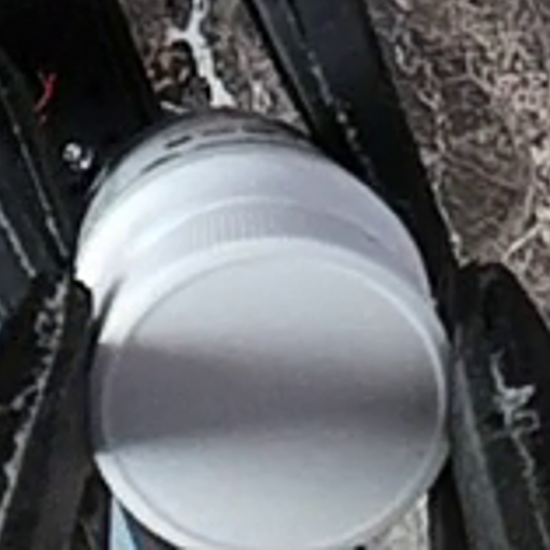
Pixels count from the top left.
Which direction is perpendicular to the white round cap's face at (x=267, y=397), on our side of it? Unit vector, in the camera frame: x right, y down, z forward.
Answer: [0.08, 0.27, -0.96]
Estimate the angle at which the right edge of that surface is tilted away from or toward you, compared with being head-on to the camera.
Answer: 4° away
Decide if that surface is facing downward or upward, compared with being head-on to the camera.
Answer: down
